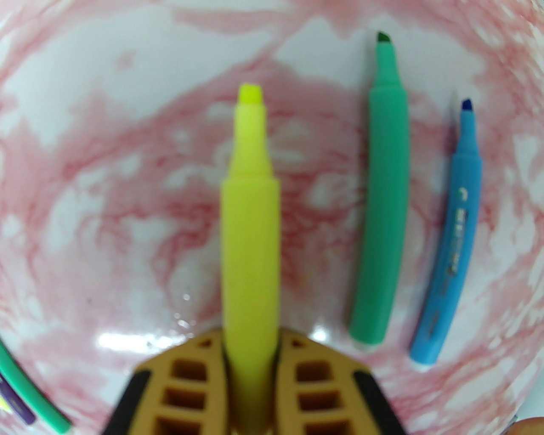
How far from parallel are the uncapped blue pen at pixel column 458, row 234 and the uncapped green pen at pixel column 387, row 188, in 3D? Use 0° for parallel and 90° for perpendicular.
5 deg
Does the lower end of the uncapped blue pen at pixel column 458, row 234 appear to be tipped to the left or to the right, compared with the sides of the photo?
Left
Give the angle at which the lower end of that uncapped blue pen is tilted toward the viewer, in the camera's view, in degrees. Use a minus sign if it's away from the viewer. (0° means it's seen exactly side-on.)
-5
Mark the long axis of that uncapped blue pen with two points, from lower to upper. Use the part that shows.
column 417, row 364 and column 465, row 98
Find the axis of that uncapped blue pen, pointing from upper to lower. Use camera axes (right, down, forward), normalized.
x=-0.13, y=0.99, z=0.11
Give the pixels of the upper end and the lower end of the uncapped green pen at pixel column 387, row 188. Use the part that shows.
column 379, row 32 and column 365, row 344
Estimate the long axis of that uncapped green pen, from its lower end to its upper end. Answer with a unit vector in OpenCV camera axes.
x=0.05, y=-0.99, z=-0.12
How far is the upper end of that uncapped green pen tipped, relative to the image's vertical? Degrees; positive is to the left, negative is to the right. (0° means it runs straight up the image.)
-3
